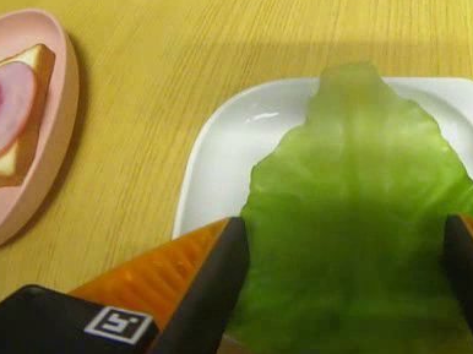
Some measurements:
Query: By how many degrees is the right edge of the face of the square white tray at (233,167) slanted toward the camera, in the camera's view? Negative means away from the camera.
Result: 18
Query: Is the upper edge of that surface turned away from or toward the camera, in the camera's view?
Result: Away from the camera.
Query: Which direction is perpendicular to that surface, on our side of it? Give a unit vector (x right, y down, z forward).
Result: [-0.28, -0.34, -0.90]
